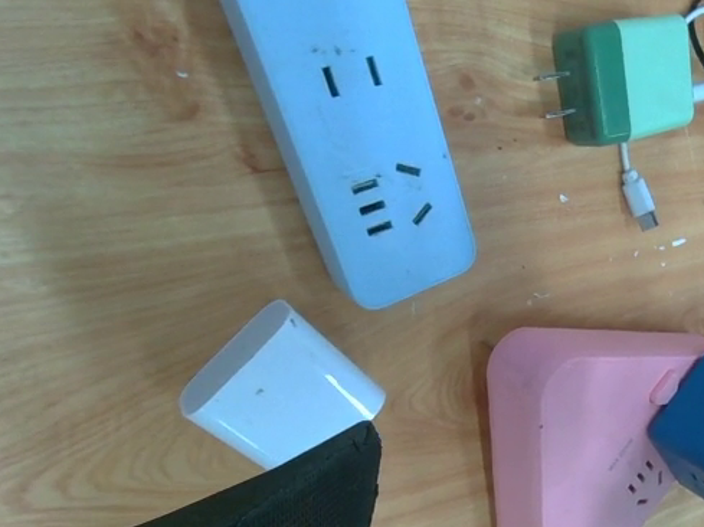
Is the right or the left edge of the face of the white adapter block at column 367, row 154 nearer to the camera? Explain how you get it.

Normal (right, down, forward): (0.29, 0.14, -0.95)
Result: Left

